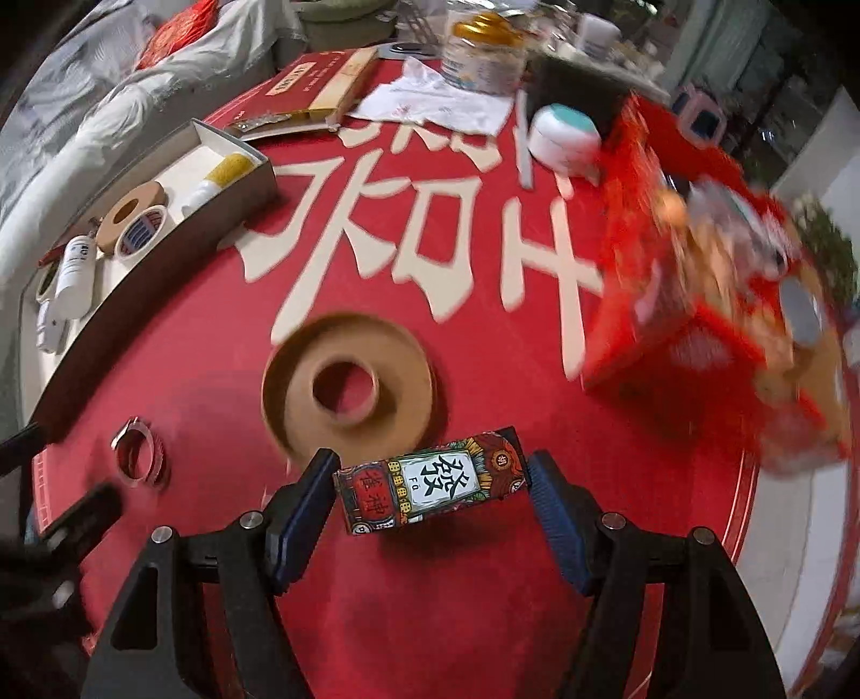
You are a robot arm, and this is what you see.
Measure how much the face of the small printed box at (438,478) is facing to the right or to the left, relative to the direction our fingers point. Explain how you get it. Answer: Normal (right, down, forward): [0.05, -0.40, -0.92]
Fingers: [0.01, -0.20, 0.98]
Result: to the right by 4 deg
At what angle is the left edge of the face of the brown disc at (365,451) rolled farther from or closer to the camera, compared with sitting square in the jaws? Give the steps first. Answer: Normal (right, down, forward): [0.05, -0.36, -0.93]
Line between the fingertips: [1.00, 0.00, -0.01]
Result: closer to the camera by 3 deg
